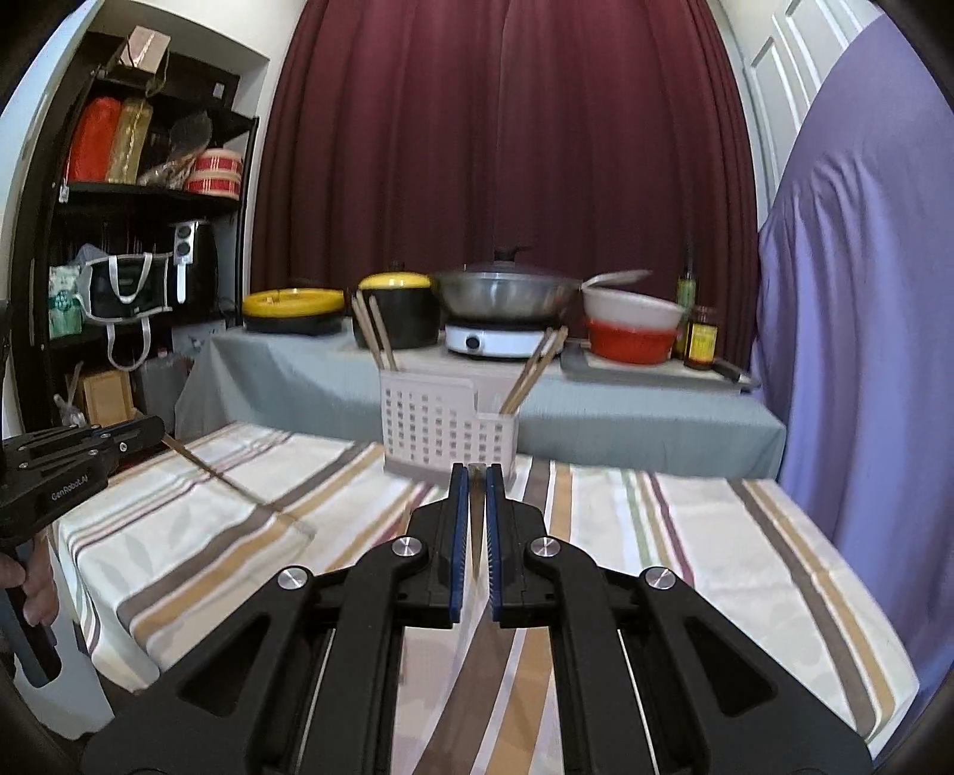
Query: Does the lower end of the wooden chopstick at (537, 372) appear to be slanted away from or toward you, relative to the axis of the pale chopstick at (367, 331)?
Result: Away from me
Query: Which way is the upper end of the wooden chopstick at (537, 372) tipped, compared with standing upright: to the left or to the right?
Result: To the right
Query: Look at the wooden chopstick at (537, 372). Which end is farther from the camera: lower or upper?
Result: The lower end
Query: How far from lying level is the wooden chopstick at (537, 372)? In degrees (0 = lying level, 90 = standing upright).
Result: 51 degrees
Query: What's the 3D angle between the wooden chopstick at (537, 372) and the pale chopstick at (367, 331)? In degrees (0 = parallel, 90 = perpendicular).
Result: 48 degrees
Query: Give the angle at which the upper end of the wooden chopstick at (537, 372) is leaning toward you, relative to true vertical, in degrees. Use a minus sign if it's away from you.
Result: 32
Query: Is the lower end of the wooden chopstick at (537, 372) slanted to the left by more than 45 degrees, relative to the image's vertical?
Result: No
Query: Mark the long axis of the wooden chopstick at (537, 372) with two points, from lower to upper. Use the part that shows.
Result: (506, 416) and (567, 328)
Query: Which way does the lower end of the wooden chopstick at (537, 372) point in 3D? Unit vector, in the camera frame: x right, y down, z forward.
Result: x=-0.33, y=0.61, z=0.72
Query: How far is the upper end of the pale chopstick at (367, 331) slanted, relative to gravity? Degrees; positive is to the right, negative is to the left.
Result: -19
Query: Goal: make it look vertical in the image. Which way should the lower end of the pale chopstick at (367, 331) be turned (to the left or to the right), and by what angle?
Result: Turn it to the left by 20 degrees
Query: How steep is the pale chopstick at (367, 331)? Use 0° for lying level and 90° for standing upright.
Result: 71 degrees
